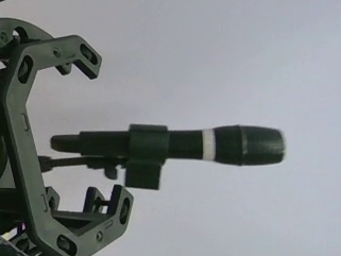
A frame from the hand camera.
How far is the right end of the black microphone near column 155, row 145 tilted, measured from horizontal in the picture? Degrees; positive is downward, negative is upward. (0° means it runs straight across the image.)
0
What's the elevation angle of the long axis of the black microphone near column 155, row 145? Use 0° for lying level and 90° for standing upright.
81 degrees.
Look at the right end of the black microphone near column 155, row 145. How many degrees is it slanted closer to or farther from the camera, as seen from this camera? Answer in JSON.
{"direction": "closer", "degrees": 2}
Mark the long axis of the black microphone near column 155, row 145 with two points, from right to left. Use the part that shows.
column 284, row 144 and column 51, row 145
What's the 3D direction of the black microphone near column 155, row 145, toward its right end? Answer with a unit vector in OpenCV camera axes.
(1.00, -0.03, -0.01)
